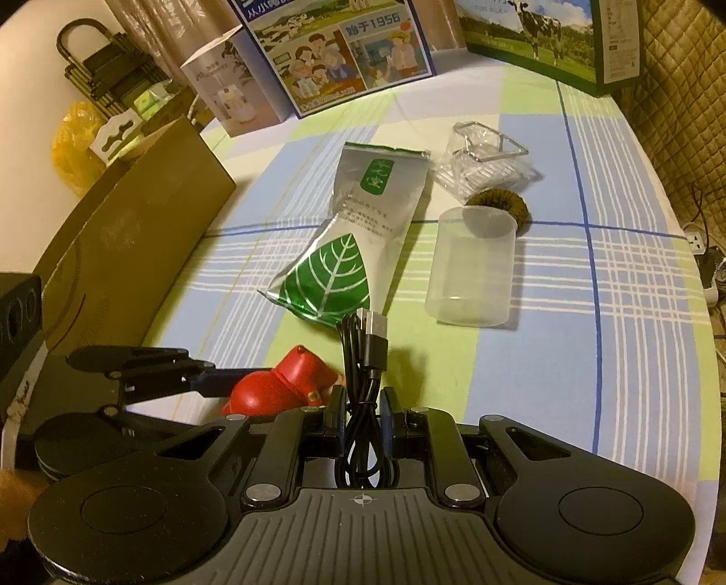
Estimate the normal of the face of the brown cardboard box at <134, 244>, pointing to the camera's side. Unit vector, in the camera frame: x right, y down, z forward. x=0.90, y=0.09, z=-0.43
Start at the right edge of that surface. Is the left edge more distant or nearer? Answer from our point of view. nearer
